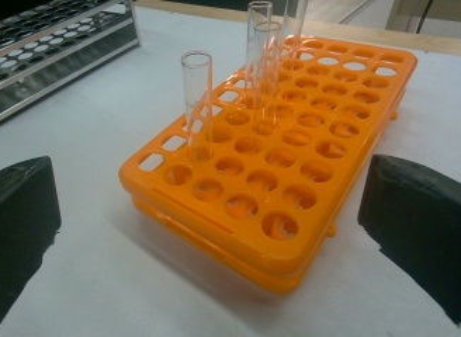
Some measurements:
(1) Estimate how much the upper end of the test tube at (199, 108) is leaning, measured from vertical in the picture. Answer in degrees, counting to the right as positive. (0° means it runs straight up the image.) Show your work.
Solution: Ends: upper (198, 50); lower (199, 162)
Result: -1
